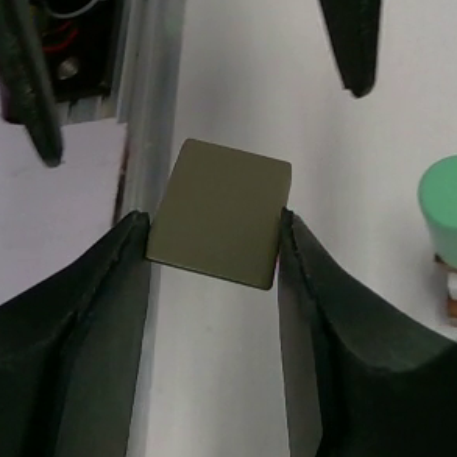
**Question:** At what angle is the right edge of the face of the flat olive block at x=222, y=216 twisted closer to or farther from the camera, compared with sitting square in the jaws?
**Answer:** Farther from the camera by 7 degrees

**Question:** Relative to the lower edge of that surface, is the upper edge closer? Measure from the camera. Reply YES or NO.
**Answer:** NO

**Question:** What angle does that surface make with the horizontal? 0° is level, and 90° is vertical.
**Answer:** 32 degrees

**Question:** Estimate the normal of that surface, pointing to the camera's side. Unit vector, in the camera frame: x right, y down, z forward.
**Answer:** (0.11, -0.57, -0.81)

